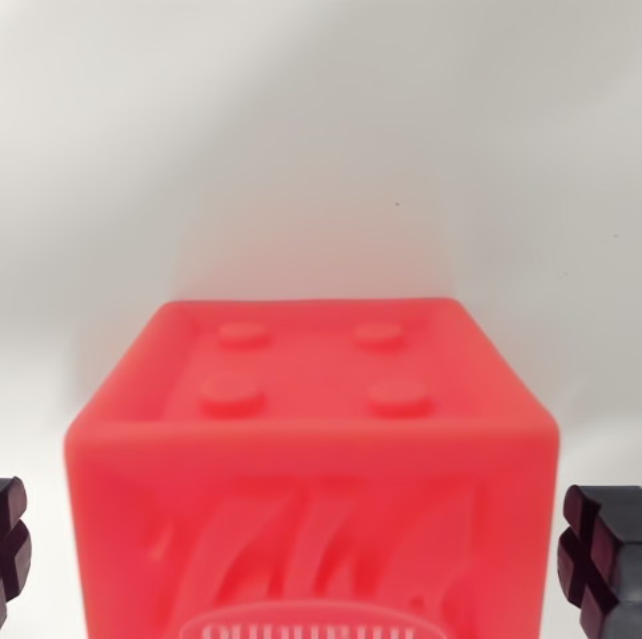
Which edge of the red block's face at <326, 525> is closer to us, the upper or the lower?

The upper edge.

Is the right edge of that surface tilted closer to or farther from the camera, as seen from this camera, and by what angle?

4° farther from the camera.

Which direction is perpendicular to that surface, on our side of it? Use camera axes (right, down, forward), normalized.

[0.05, 0.23, -0.97]

